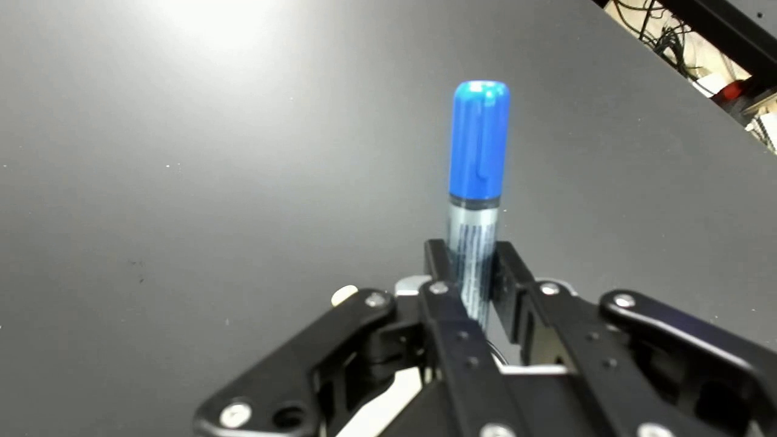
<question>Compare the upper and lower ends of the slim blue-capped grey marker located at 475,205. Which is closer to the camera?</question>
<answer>Upper</answer>
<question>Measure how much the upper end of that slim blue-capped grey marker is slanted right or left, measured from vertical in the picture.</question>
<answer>Right by 3°</answer>
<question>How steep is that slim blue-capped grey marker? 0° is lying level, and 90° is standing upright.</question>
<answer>33°</answer>
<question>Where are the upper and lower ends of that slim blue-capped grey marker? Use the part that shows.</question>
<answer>480,80 and 469,326</answer>
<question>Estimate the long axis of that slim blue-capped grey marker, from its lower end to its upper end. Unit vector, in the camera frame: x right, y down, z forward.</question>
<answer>x=-0.02, y=-0.95, z=-0.32</answer>
